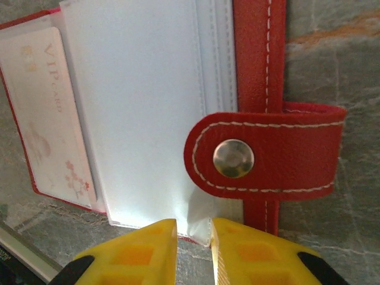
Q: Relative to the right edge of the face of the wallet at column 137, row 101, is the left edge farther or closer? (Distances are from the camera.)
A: farther
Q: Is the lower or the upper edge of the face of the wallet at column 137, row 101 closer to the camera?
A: upper
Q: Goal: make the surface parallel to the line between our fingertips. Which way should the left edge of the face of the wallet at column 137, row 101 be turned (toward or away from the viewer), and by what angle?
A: turn it 26° toward the viewer
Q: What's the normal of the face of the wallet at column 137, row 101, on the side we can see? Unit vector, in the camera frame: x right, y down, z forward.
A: x=-0.46, y=0.30, z=-0.84
